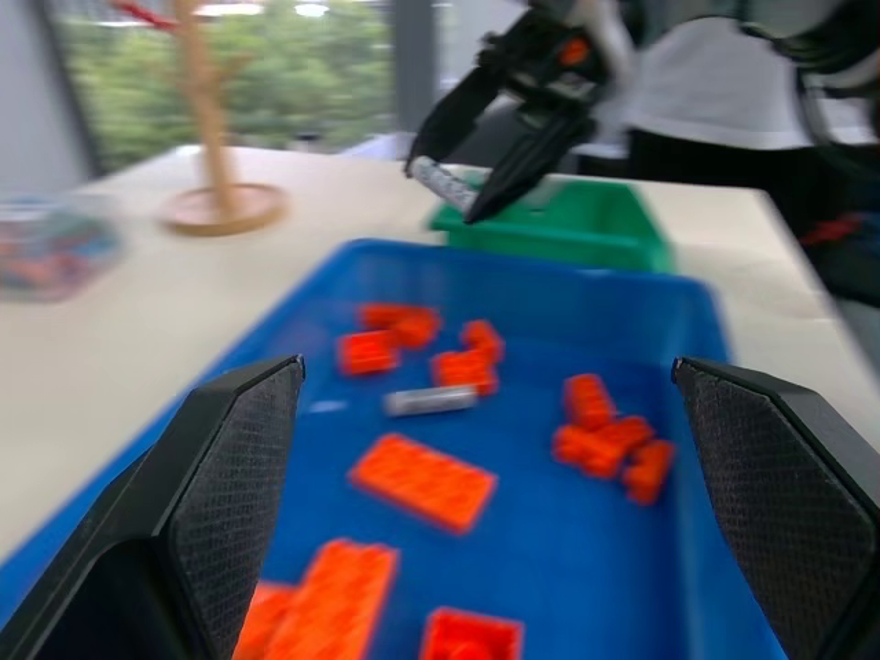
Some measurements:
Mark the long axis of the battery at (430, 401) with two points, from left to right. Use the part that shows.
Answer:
(384, 406) and (477, 395)
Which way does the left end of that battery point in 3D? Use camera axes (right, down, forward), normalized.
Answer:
x=-0.98, y=0.09, z=-0.16
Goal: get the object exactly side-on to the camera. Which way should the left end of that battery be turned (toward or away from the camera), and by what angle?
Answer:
Turn it 8 degrees away from the camera.
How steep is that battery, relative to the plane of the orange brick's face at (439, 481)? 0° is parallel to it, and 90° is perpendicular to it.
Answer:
4 degrees.
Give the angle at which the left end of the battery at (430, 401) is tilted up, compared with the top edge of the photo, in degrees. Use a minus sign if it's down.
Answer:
-6
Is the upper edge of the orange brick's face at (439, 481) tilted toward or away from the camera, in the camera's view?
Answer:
Away.
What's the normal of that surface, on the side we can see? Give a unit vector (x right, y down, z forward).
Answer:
x=-0.04, y=-0.81, z=-0.59
